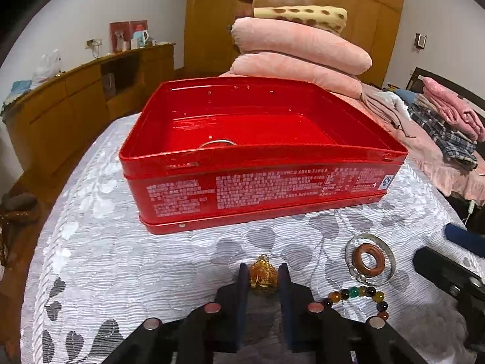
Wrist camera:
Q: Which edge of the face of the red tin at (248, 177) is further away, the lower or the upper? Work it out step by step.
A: Normal (right, down, forward): [0.22, 0.63, -0.75]
Result: Lower.
